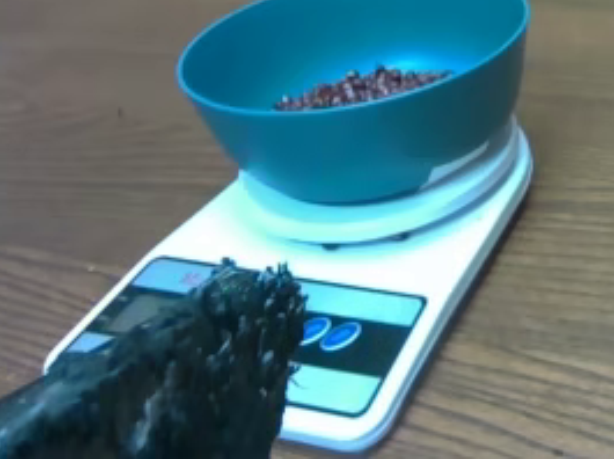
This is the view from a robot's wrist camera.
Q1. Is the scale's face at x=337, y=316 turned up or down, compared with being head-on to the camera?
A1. Up

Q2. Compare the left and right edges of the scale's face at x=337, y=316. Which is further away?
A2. Left

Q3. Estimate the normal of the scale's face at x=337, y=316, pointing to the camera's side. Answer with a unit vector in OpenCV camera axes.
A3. [-0.30, -0.72, -0.63]

